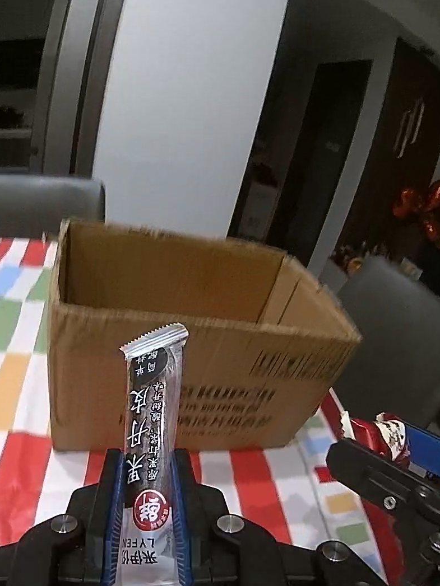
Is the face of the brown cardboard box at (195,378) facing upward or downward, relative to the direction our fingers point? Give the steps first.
Normal (right, down, forward): [0.27, 0.54, -0.80]
Fingers: [-0.22, -0.04, 0.97]
Result: down
